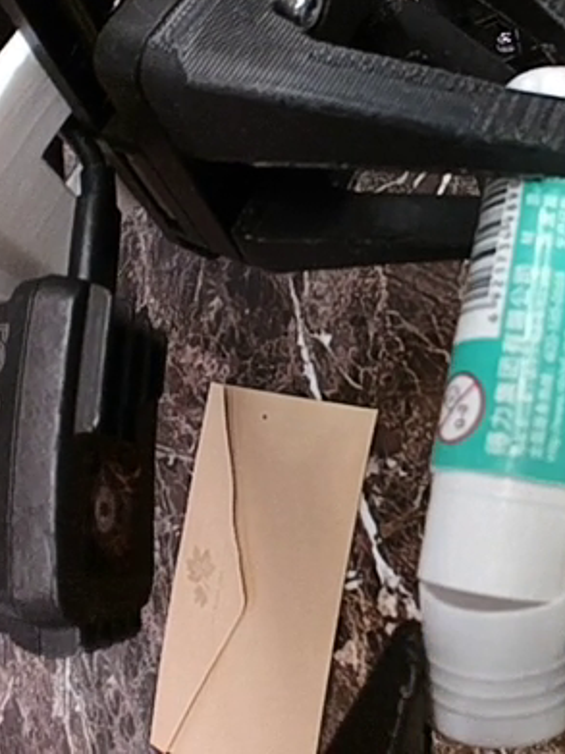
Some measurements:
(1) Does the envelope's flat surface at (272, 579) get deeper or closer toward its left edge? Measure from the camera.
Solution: deeper
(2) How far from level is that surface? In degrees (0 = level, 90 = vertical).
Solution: 1 degree
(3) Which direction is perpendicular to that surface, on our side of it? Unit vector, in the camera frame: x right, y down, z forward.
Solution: x=-0.56, y=-0.24, z=-0.79
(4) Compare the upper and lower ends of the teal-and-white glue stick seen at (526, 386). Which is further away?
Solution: upper
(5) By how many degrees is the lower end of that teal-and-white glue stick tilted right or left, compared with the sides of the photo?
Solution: 9 degrees left
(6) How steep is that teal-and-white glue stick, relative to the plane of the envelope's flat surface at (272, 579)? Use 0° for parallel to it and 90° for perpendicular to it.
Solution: 1 degree
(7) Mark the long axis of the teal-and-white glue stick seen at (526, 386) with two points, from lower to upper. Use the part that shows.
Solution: (491, 598) and (558, 174)
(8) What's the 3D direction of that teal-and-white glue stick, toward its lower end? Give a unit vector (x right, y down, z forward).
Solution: x=-0.23, y=0.97, z=-0.11
